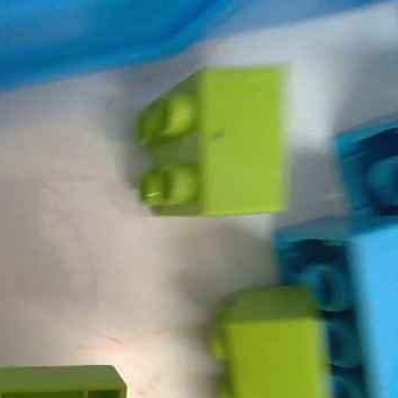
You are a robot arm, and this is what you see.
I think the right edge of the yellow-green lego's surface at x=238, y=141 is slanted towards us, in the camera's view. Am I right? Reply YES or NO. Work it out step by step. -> Normal (right, down, forward): [0.42, -0.04, -0.91]
Result: NO
